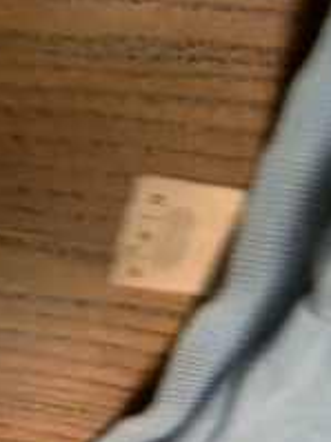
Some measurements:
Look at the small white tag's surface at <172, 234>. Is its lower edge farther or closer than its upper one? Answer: farther
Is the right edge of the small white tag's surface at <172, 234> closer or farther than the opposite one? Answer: farther
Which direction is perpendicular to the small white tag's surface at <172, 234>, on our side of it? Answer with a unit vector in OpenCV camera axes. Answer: x=0.22, y=0.45, z=-0.87
